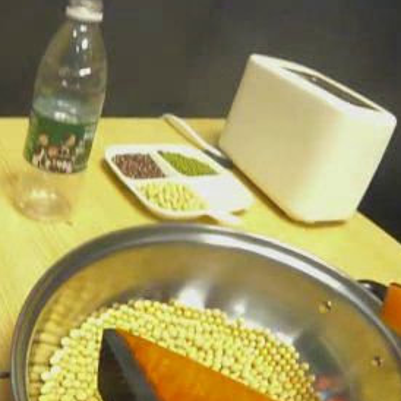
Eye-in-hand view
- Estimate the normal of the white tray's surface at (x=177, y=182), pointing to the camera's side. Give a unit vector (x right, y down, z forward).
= x=0.31, y=-0.83, z=-0.46
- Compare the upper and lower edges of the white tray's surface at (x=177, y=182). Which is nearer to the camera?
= Lower
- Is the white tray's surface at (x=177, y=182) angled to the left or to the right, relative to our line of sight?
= Right
